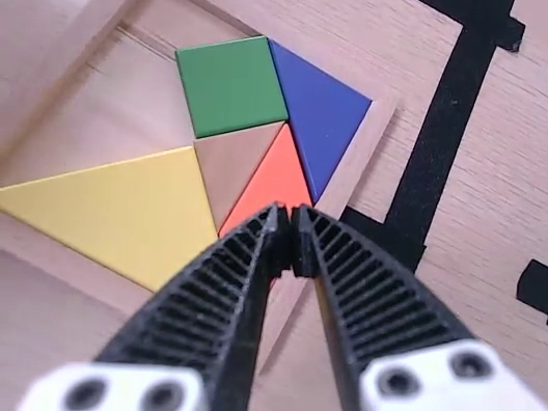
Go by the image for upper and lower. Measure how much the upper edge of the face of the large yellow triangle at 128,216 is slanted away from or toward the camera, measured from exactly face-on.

Away by 6°.

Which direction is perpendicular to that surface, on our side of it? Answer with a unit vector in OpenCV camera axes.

(0.09, -0.12, -0.99)

